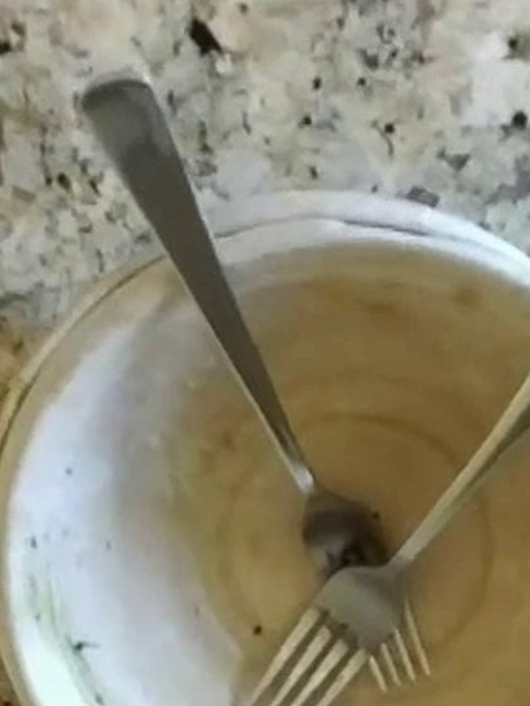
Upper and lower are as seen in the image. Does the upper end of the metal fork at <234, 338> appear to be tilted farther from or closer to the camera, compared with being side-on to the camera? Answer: closer to the camera
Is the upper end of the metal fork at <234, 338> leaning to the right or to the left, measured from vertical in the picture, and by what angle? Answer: to the left by 27 deg
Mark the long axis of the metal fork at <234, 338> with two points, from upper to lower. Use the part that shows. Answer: <102, 79> and <355, 574>
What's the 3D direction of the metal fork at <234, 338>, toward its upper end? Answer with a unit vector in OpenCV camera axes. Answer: x=-0.40, y=-0.80, z=-0.45
